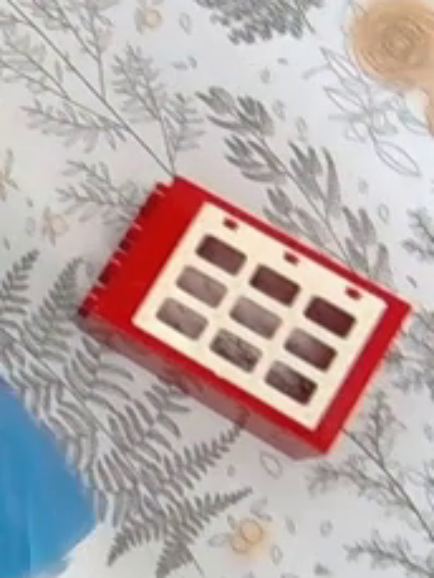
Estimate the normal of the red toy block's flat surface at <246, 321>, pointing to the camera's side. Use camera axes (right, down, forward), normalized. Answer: [0.24, -0.22, -0.95]
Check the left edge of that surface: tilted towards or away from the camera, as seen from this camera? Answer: towards the camera
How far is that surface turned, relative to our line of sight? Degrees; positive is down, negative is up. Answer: -11
